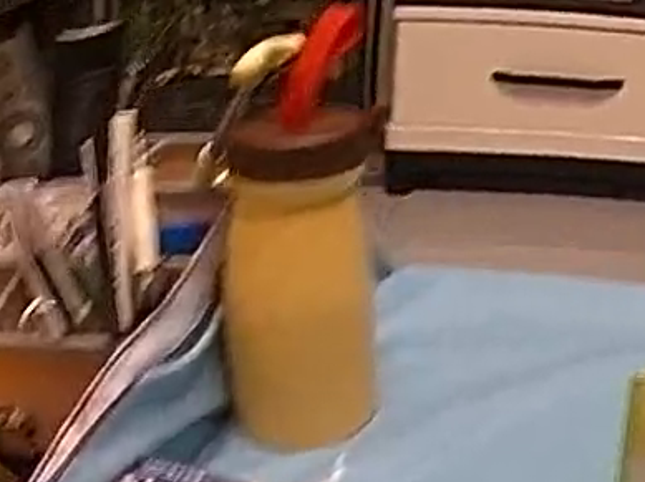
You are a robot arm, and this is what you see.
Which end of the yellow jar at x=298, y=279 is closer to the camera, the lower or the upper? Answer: The upper end
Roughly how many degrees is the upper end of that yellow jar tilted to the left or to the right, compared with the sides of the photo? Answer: 2 deg to the left
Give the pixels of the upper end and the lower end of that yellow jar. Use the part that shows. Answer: x=297, y=109 and x=308, y=449
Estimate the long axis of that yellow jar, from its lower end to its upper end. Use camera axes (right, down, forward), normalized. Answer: (-0.04, -0.95, -0.32)
